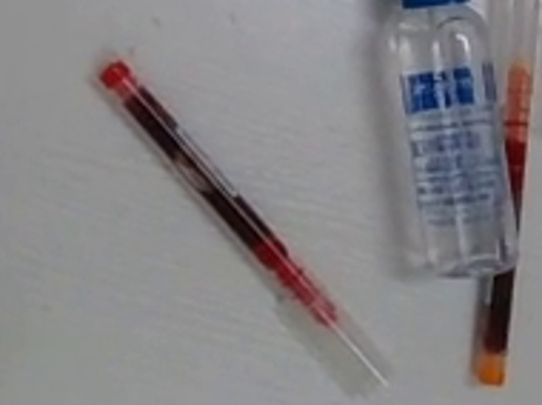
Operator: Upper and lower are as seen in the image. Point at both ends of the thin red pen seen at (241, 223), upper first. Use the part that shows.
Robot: (108, 62) and (378, 388)
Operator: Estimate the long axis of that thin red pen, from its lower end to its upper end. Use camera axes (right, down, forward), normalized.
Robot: (-0.61, -0.73, -0.30)
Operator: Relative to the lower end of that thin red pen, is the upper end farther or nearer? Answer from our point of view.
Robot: nearer
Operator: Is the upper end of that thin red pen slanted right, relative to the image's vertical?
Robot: no
